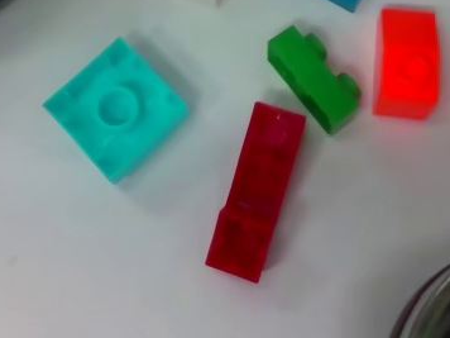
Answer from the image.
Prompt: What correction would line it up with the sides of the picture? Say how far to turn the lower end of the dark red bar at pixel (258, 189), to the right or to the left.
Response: Turn it 18 degrees right

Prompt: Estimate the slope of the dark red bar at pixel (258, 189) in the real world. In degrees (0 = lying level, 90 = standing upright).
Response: 1 degree

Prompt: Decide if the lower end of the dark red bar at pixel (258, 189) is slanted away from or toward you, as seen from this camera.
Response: Toward

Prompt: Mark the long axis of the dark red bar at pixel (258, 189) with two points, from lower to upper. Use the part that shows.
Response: (231, 274) and (284, 109)

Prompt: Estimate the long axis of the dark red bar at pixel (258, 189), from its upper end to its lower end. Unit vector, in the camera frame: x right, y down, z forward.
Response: x=-0.33, y=0.93, z=-0.16

